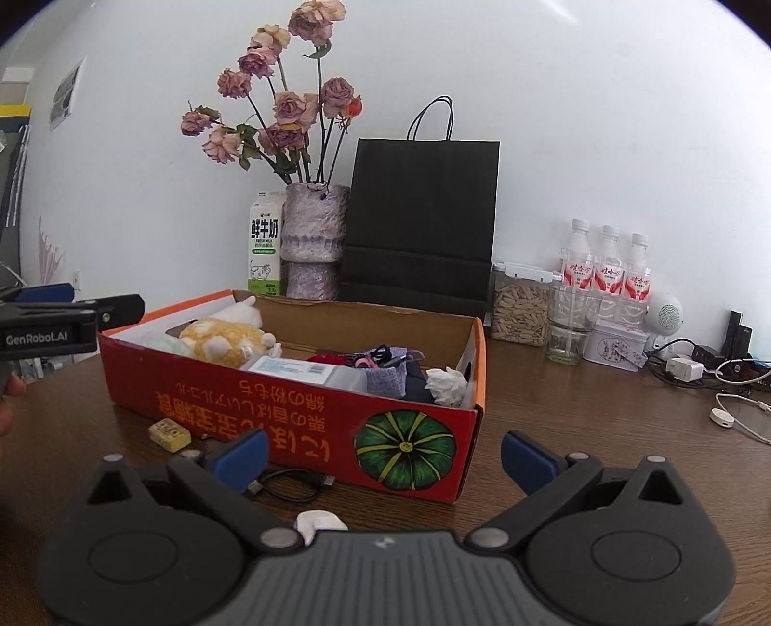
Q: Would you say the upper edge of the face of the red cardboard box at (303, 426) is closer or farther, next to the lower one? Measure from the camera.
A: closer
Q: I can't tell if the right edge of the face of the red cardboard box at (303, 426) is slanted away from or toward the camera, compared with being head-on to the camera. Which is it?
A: toward the camera
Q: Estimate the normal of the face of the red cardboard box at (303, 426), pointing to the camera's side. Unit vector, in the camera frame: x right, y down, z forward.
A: x=-0.24, y=0.25, z=-0.94
